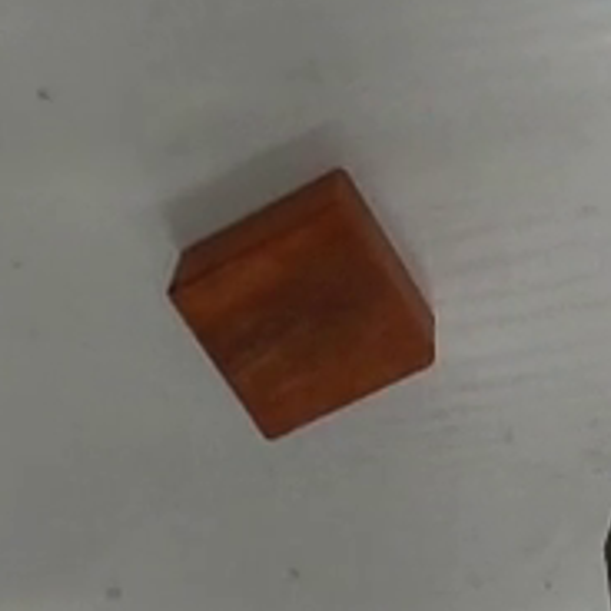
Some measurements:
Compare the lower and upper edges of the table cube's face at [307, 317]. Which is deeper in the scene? The lower edge
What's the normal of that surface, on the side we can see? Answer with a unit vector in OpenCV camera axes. (-0.05, 0.42, -0.91)
